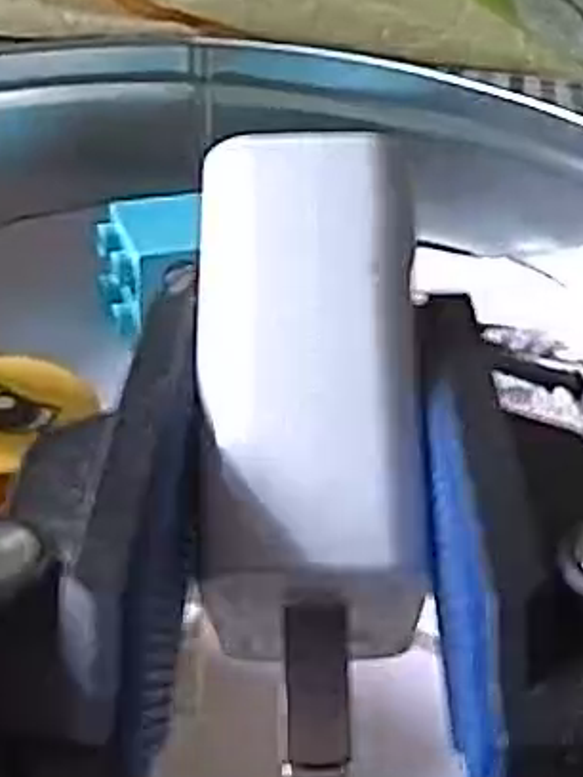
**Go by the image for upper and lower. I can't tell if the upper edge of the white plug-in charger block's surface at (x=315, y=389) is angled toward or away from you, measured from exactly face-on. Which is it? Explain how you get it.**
Normal (right, down, forward): [0.00, -0.37, -0.93]
Result: Away.

